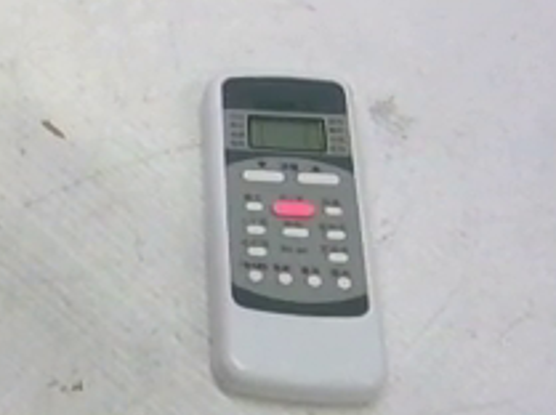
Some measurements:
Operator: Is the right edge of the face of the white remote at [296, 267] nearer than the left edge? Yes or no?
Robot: no
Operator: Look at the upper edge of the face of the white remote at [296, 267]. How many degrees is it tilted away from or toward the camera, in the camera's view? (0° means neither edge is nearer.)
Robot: 27° away from the camera
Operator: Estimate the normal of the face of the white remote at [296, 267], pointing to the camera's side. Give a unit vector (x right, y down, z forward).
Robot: x=0.21, y=-0.49, z=-0.85
